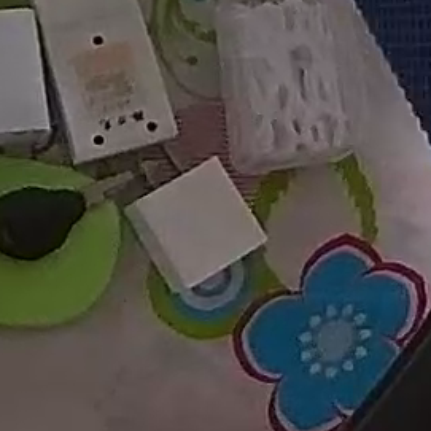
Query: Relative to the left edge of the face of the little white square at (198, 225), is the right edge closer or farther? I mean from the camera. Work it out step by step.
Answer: Normal (right, down, forward): [0.31, -0.16, -0.94]
Result: Farther.
